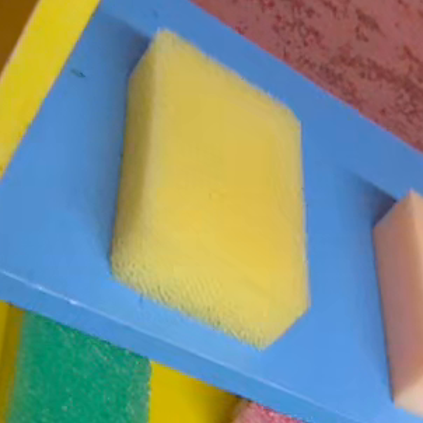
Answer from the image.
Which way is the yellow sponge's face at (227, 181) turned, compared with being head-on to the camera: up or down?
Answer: up
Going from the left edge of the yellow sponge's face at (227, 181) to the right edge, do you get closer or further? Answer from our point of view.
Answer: further
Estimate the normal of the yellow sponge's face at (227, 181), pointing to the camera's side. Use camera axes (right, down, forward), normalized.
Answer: x=0.51, y=-0.62, z=-0.60
